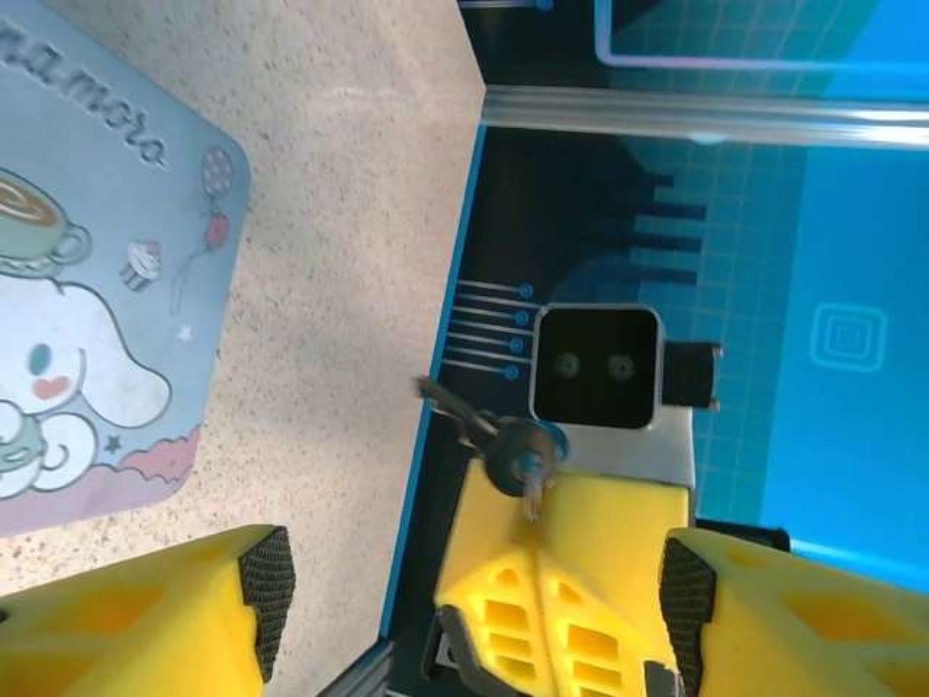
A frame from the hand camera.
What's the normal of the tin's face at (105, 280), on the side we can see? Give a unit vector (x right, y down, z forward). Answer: (0.95, 0.16, -0.25)
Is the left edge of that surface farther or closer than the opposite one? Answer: closer
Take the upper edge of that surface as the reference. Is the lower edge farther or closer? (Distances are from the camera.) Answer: farther
